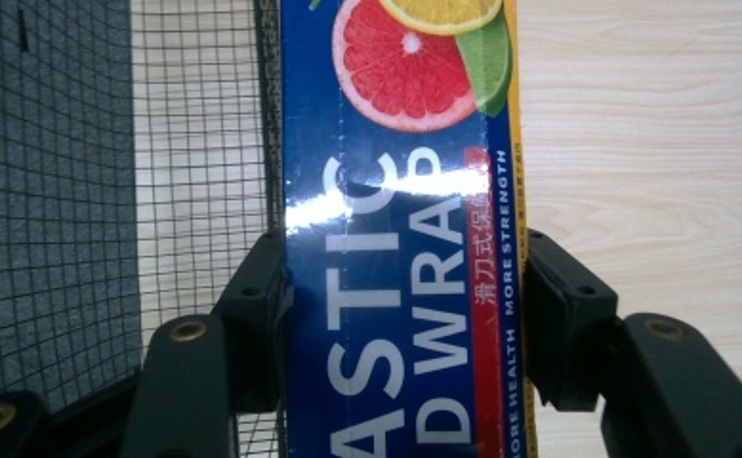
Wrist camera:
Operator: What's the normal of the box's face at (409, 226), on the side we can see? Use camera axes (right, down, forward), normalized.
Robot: (0.01, -0.10, -1.00)
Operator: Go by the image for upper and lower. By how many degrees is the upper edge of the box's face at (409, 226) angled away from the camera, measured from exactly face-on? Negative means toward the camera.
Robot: 6
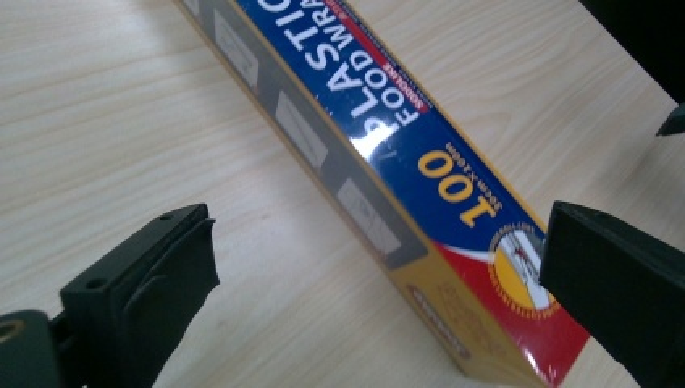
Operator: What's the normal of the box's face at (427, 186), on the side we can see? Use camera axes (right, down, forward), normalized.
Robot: (0.21, -0.35, -0.91)
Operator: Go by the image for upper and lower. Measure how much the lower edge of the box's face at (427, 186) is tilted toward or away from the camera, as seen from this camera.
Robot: 24° toward
